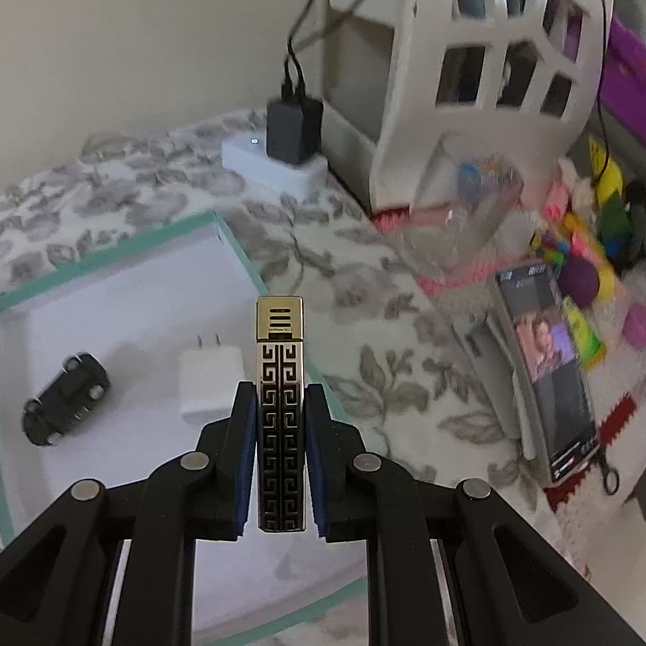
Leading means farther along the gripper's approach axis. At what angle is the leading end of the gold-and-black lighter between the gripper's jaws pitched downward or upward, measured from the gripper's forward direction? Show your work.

Ends: upper (280, 296); lower (282, 531)
Axis, lower to upper (right, down, forward): x=-0.05, y=-0.96, z=0.26
Fingers: x=-0.13, y=-0.32, z=0.94
Result: Upward by 56°.

